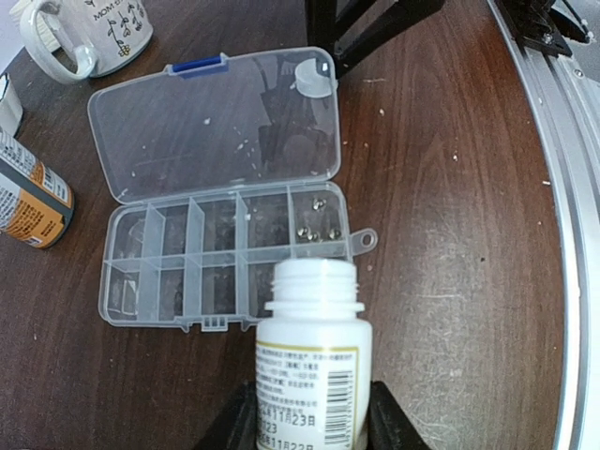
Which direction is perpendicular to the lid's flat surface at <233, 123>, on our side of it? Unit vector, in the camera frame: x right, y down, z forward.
[-0.01, 0.54, -0.84]
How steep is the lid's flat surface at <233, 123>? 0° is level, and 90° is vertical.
57 degrees
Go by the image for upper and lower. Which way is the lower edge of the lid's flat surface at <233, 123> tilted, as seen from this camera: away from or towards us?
away from us
